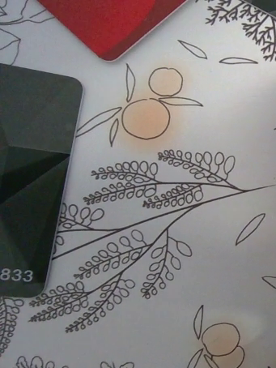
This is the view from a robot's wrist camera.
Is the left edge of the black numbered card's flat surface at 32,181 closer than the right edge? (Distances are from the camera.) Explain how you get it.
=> Normal (right, down, forward): [-0.31, -0.08, -0.95]
Result: no
